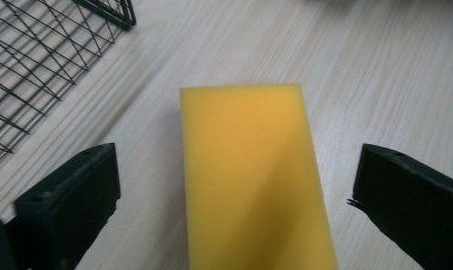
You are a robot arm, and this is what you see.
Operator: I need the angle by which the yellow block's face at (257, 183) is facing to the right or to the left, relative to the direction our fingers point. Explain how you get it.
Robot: Normal (right, down, forward): (0.12, -0.28, -0.95)
Fingers: (-0.04, -0.32, 0.95)
Result: Right by 5°.
